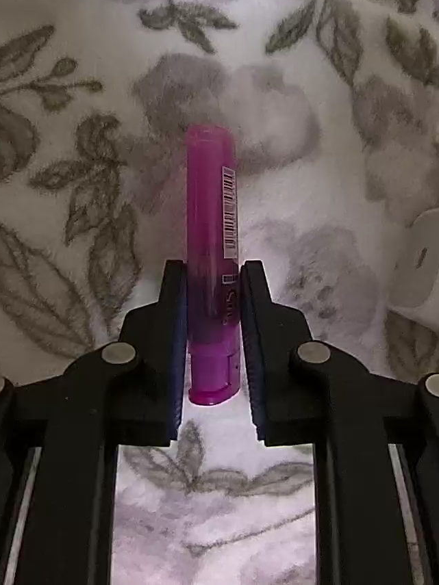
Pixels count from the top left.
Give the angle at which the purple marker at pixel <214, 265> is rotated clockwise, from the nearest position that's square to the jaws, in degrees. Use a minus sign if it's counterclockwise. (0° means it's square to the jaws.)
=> -1
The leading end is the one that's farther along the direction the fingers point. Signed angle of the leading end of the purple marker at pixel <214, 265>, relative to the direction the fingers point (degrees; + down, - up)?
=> -66
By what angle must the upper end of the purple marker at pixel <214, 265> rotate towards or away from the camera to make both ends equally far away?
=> Turn it 5° away from the camera
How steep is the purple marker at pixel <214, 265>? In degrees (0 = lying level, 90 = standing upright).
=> 3°
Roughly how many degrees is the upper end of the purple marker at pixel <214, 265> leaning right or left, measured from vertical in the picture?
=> 1° left
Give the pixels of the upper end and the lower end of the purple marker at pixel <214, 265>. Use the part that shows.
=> <211, 125> and <216, 404>
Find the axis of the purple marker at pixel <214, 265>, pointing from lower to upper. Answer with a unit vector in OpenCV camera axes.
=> x=-0.02, y=-0.99, z=-0.14
